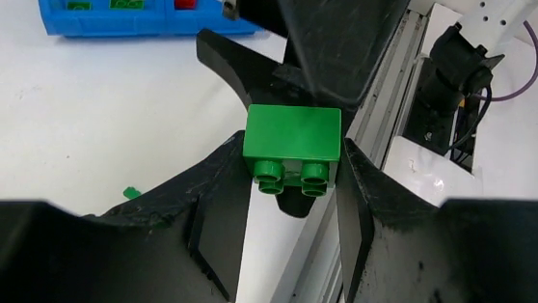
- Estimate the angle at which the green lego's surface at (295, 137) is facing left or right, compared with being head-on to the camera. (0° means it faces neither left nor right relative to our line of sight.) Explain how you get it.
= Normal (right, down, forward): (-0.13, -0.40, -0.91)
Result: left by 4 deg
